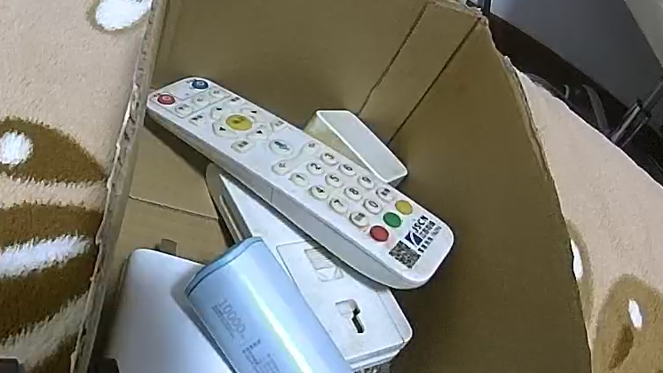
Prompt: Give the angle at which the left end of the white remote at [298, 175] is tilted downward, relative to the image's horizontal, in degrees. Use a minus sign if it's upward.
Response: -34

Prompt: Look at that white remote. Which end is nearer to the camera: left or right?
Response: right

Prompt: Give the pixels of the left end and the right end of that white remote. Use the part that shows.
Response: [154, 85] and [434, 275]

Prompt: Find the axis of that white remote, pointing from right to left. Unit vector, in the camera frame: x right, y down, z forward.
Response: [-0.81, -0.53, 0.26]

